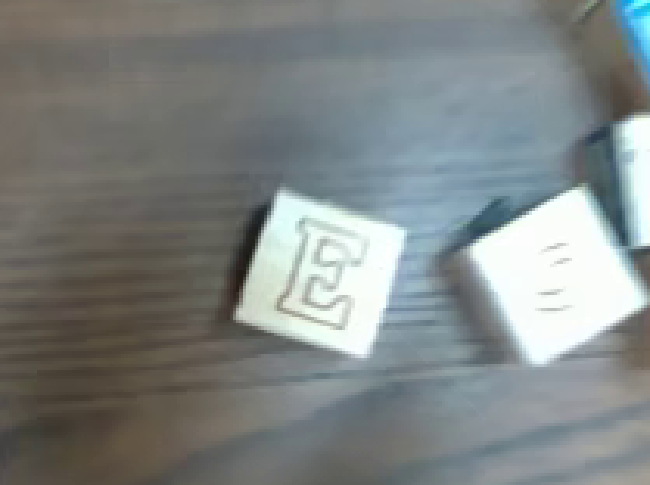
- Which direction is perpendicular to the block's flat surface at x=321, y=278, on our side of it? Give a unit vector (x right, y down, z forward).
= [0.06, -0.05, -1.00]
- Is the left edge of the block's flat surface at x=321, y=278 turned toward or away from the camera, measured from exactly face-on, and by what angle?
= toward by 3 degrees
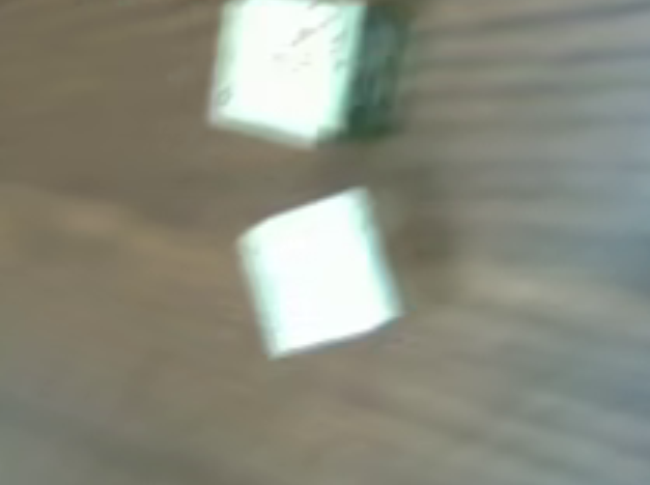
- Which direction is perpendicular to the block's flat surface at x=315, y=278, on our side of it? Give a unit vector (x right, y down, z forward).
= [-0.50, 0.10, -0.86]
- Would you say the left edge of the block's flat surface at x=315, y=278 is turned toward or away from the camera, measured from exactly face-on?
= away
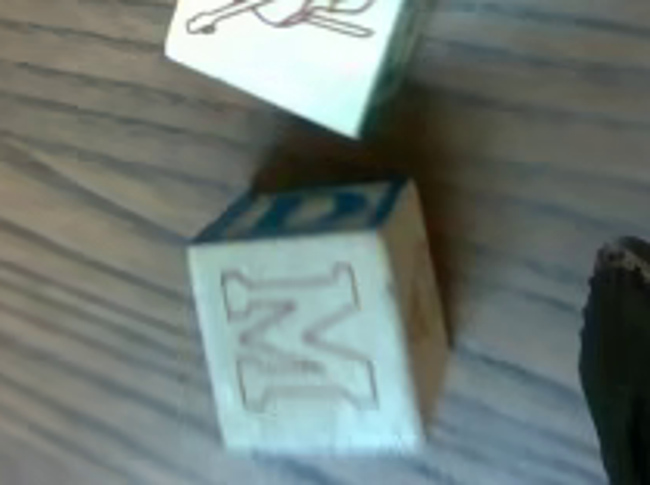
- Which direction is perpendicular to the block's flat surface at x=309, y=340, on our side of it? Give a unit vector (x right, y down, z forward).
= [-0.24, 0.29, -0.93]
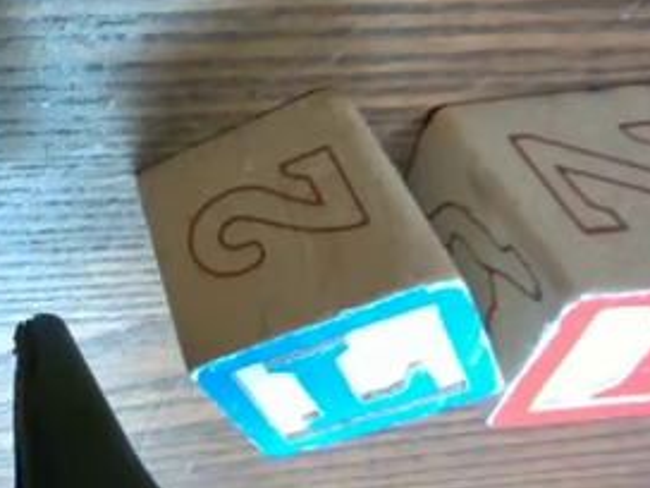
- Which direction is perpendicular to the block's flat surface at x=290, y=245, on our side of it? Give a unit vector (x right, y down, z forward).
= [-0.22, -0.52, -0.82]
